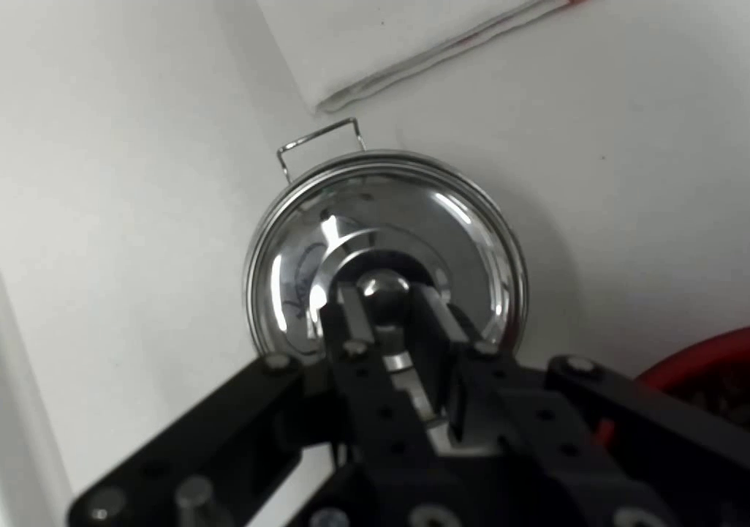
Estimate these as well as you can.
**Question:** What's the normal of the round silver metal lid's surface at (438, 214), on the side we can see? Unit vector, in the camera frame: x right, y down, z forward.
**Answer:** (0.03, -0.08, -1.00)

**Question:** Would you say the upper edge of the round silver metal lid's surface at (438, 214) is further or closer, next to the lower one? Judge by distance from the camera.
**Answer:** Further.

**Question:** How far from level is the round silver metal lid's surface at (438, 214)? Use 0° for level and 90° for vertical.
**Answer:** 1°.

